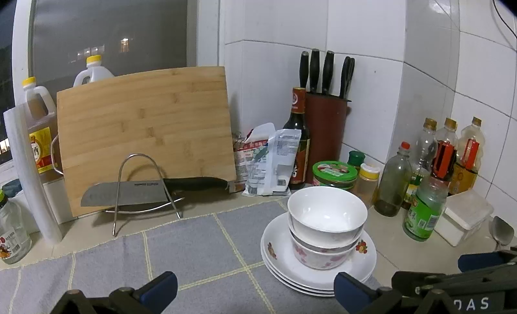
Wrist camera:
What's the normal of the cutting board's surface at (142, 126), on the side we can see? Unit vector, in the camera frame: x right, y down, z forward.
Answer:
(0.46, 0.01, -0.89)
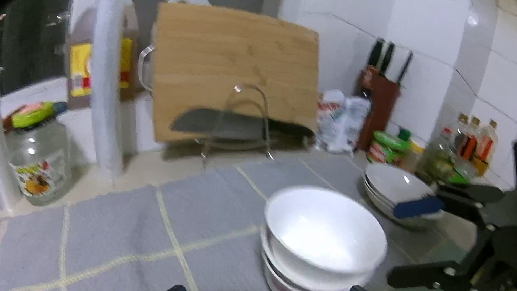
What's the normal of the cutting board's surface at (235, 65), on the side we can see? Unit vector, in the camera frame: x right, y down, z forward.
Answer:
(0.54, 0.09, -0.84)
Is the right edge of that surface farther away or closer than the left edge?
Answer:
farther away
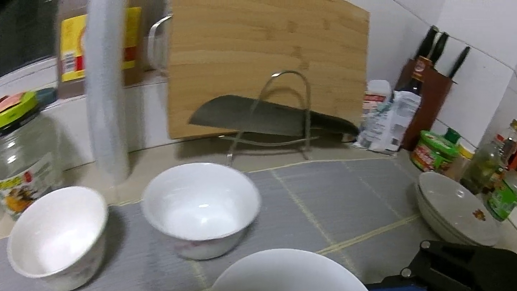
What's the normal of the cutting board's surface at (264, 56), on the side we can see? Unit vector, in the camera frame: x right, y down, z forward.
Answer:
(0.50, 0.16, -0.85)
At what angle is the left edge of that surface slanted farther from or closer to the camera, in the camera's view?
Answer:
closer by 31 deg
